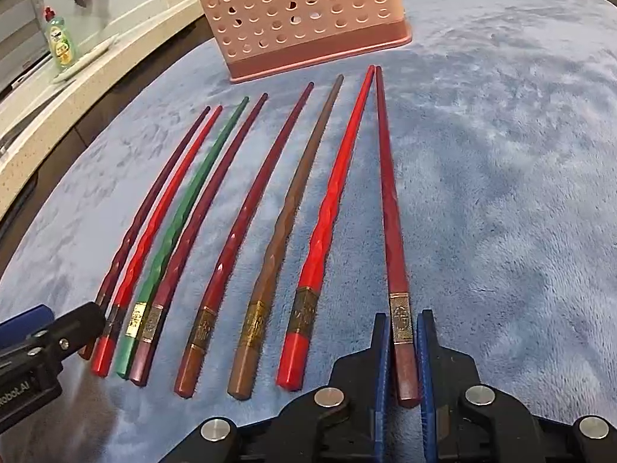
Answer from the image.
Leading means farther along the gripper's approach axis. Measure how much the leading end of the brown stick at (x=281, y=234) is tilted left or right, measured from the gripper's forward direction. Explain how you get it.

Ends: upper (x=341, y=75); lower (x=238, y=399)
Axis, lower to upper (right, down, forward): (0.20, -0.75, 0.63)
Fingers: (0.25, -0.25, 0.94)
Result: Right by 2 deg.

